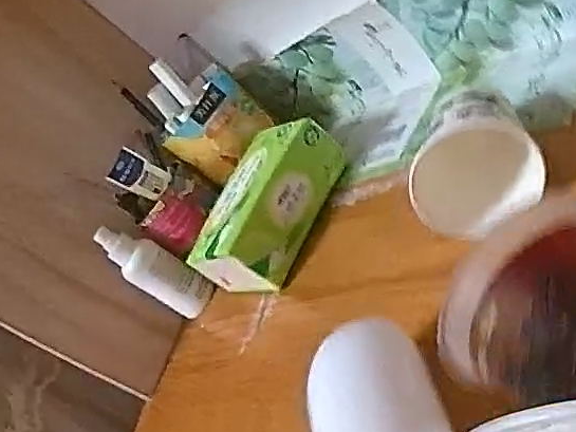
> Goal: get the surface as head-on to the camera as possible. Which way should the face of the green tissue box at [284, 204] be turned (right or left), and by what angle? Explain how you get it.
Normal (right, down, forward): [0.52, -0.08, -0.85]
Result: turn it 31° left
